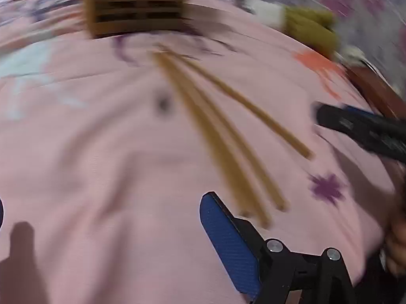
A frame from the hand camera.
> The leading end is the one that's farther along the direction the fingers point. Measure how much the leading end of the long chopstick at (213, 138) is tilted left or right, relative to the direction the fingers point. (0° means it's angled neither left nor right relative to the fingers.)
7° left
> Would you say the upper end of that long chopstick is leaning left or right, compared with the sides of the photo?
left
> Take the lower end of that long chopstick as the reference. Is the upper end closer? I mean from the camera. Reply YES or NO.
NO
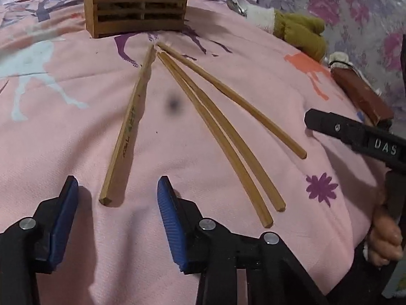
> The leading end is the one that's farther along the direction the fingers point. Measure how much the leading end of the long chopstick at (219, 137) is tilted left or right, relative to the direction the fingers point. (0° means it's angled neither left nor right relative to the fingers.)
14° left
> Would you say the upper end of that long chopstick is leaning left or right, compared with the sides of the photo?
left
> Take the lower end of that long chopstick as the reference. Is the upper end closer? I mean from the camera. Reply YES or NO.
NO
